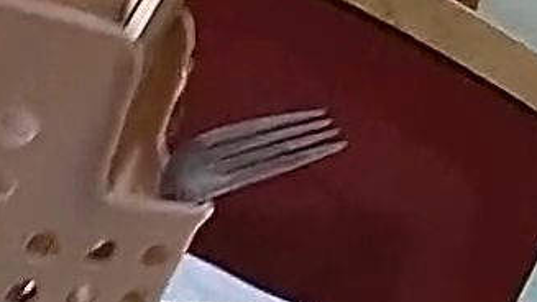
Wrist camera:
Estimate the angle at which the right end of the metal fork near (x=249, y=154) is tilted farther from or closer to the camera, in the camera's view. 3° closer to the camera
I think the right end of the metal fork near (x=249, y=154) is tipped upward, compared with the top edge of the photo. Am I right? yes
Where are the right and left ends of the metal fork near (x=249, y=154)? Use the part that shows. (x=339, y=125) and (x=158, y=183)
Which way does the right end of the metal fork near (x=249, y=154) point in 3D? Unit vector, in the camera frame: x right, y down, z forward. [0.95, -0.30, -0.03]
